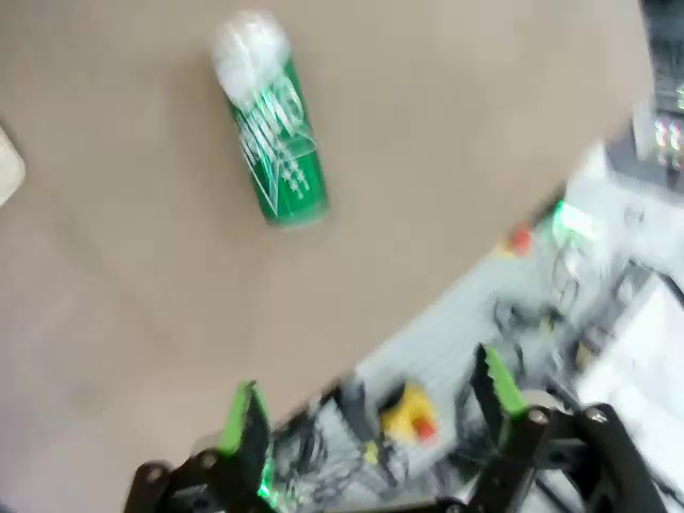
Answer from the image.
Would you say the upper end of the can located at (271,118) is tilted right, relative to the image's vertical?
no
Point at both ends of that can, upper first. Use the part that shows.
(239,13) and (304,223)
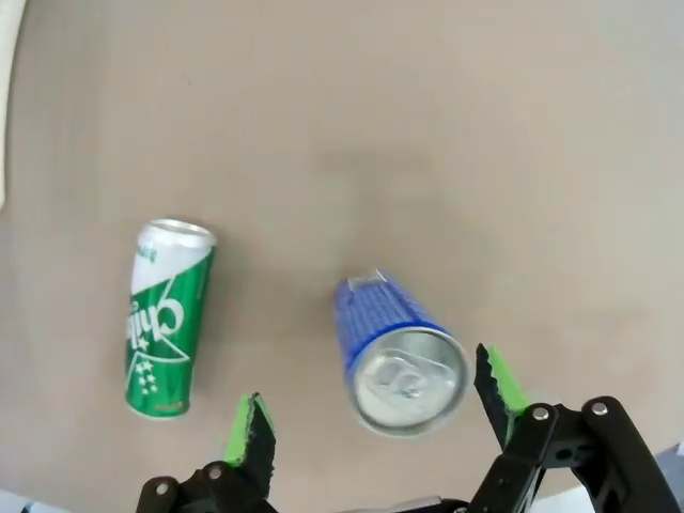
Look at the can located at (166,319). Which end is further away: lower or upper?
the lower end
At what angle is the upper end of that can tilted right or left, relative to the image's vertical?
right by 7 degrees
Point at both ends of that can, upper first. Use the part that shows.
(181,220) and (158,418)
